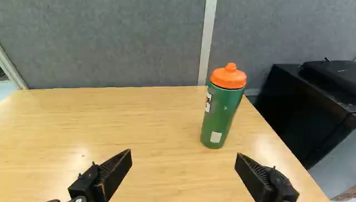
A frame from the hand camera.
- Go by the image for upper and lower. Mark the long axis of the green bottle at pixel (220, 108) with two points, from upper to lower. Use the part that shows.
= (233, 63) and (209, 148)
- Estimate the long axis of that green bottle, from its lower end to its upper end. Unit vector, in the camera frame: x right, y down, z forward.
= [0.03, -0.86, -0.50]
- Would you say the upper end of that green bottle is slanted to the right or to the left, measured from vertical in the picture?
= Right
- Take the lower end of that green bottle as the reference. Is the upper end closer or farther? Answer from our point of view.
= Closer
